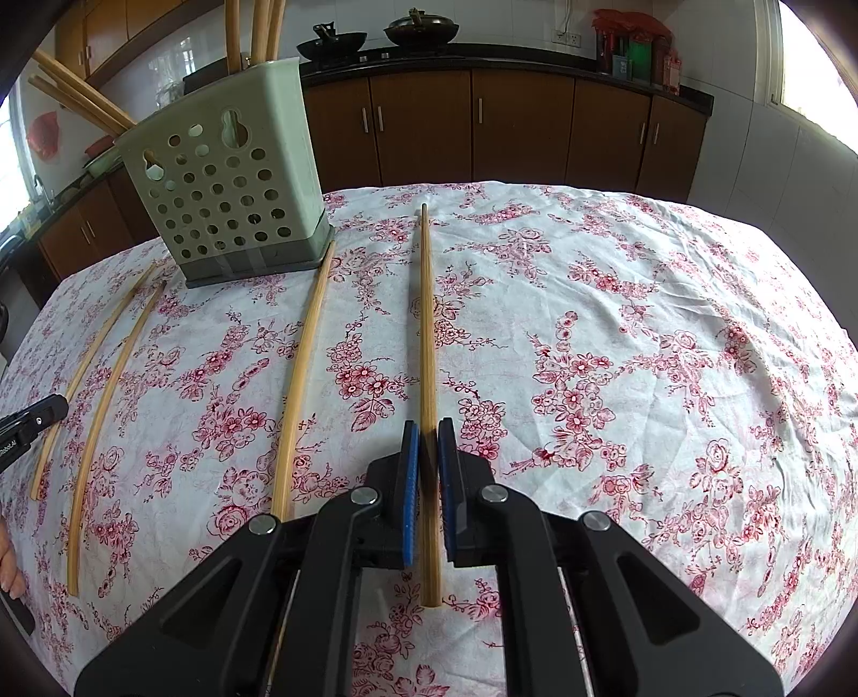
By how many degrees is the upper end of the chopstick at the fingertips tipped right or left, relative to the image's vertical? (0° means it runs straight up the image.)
left by 1 deg

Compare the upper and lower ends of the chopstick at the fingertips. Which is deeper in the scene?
the upper end

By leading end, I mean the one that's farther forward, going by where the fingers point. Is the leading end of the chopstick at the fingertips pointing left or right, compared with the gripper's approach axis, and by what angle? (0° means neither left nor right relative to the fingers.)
left by 1 deg

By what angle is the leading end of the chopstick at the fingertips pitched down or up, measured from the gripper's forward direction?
up by 34 deg

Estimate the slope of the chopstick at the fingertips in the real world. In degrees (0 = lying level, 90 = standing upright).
1 deg

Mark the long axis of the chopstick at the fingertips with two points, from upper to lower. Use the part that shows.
(x=425, y=203) and (x=431, y=607)

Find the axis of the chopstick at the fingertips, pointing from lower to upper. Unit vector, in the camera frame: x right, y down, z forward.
x=-0.01, y=-0.75, z=0.66

